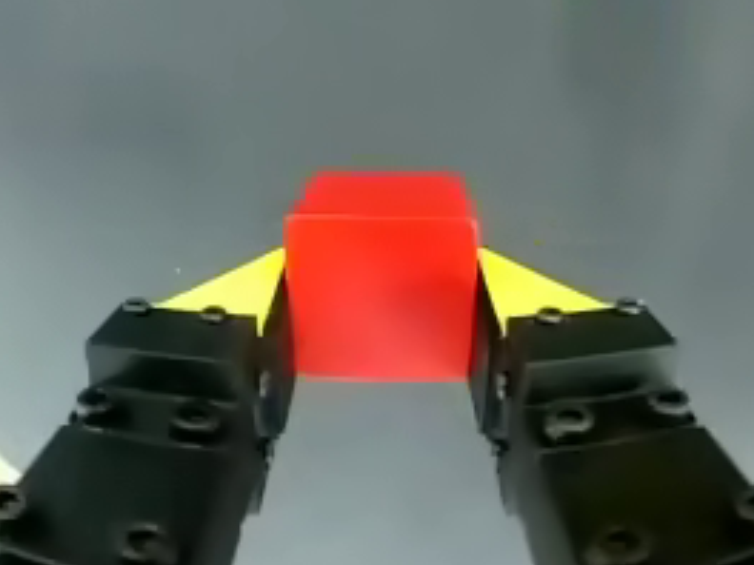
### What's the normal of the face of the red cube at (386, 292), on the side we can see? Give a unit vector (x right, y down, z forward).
x=-0.02, y=0.35, z=-0.93

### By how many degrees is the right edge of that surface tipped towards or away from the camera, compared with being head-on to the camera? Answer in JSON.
{"direction": "none", "degrees": 0}

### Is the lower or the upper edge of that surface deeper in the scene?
The lower edge.

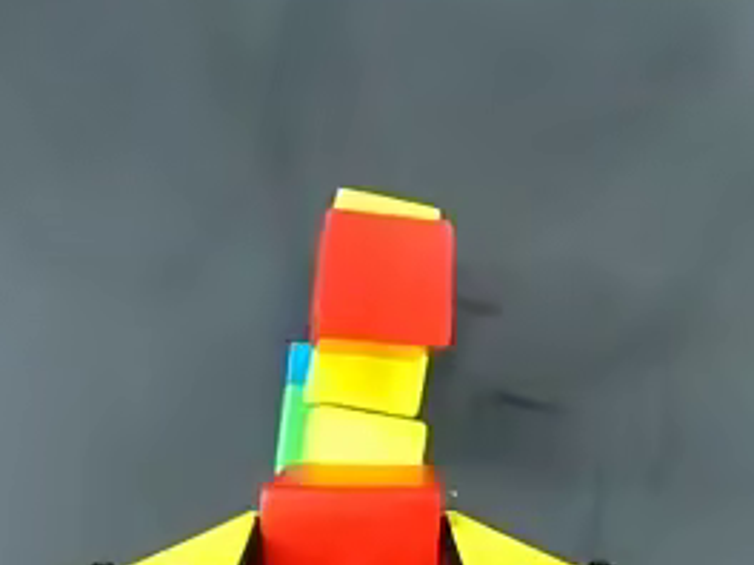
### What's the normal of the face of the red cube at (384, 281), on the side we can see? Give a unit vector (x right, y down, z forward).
x=0.13, y=-0.23, z=-0.97

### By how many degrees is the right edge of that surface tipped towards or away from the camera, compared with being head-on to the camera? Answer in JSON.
{"direction": "away", "degrees": 8}

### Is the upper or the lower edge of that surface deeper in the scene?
The upper edge.

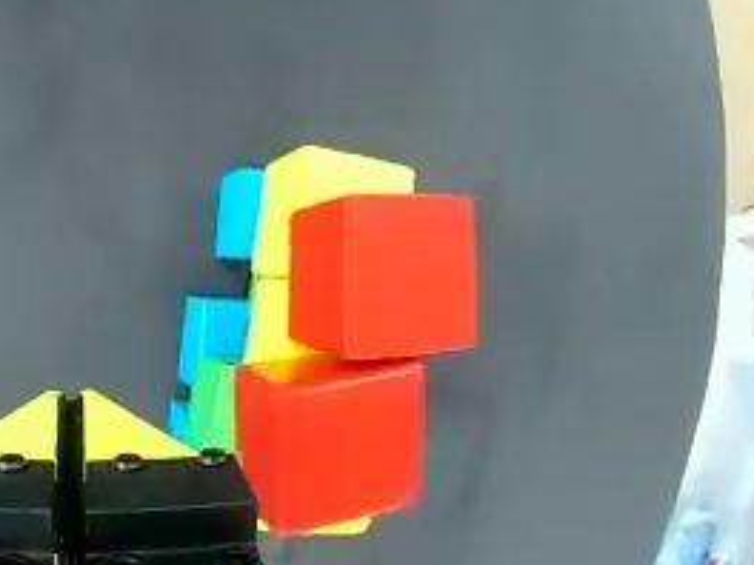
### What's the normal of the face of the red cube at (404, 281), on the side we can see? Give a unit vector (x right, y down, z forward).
x=0.46, y=-0.01, z=-0.89

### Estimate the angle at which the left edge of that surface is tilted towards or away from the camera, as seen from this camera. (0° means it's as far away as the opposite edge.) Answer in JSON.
{"direction": "towards", "degrees": 30}

